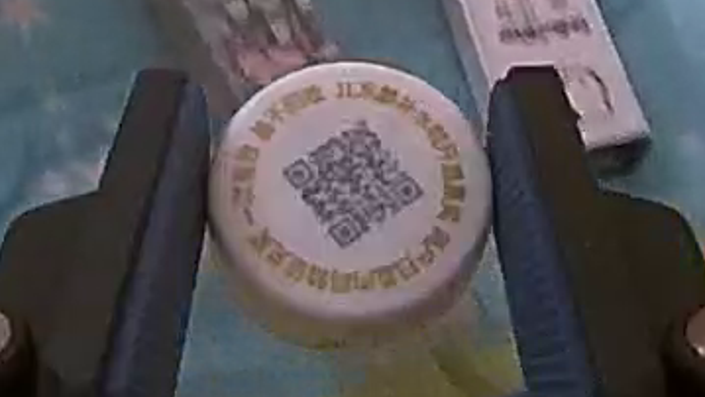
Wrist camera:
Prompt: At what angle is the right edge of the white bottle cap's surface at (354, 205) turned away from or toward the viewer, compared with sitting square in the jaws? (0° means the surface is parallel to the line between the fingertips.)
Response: Away from the viewer by 2°.

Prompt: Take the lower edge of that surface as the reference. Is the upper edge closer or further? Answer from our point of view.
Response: Further.

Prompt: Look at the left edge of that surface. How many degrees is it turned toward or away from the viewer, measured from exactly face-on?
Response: Toward the viewer by 3°.

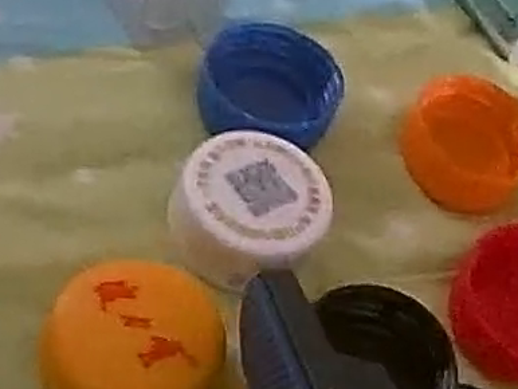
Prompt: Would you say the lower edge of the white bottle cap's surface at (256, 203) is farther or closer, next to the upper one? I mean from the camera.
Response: Closer.

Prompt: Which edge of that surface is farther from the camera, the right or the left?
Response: The right edge.

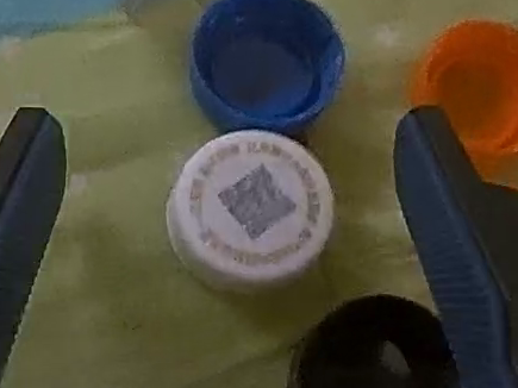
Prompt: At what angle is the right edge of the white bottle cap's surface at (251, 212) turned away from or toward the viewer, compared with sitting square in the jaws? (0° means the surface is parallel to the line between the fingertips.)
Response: Away from the viewer by 8°.

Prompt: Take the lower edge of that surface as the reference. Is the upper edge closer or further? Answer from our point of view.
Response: Further.

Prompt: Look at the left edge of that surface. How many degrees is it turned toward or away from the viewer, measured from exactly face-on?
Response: Toward the viewer by 10°.

